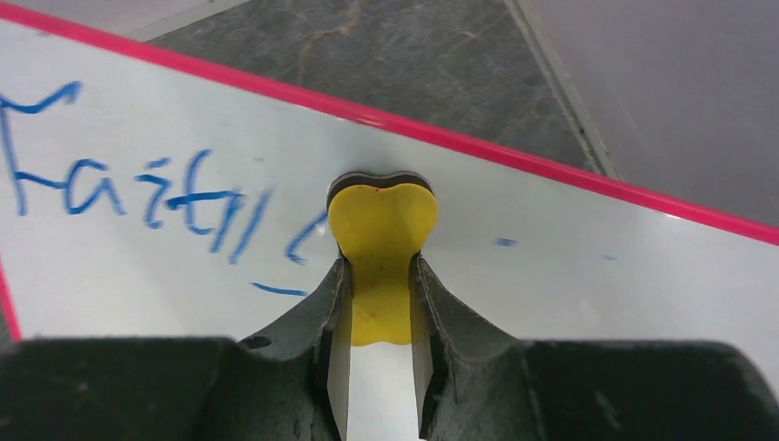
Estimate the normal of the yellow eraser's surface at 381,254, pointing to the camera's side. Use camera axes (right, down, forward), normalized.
(0.03, 0.29, -0.96)
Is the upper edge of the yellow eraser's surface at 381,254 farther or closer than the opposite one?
Closer.
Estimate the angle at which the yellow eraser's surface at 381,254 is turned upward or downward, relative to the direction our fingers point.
Upward by 34 degrees.
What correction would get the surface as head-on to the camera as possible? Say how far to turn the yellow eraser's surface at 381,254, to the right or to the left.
Turn it to the left by 1 degree.
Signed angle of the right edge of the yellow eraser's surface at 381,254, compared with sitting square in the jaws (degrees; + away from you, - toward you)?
1
